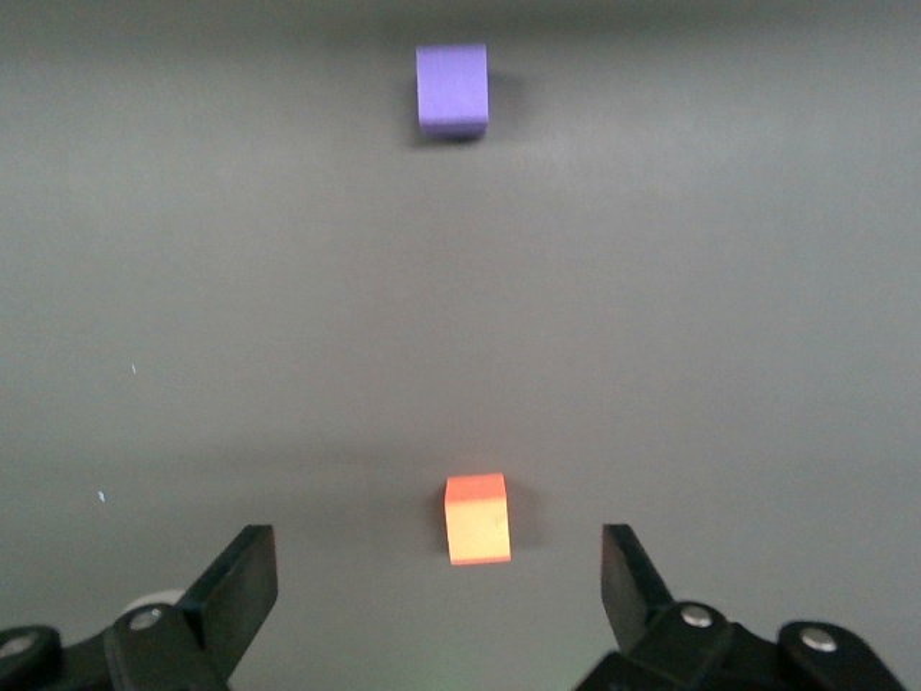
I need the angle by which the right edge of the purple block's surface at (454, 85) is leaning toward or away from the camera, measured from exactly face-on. 0°
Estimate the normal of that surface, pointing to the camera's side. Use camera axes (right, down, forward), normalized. (0.01, 0.14, -0.99)
